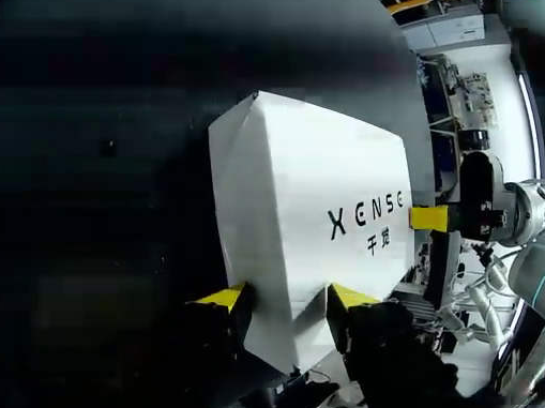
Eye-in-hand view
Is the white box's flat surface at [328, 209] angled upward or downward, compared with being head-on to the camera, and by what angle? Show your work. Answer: Normal (right, down, forward): x=0.63, y=-0.05, z=-0.78
Result: 3° up
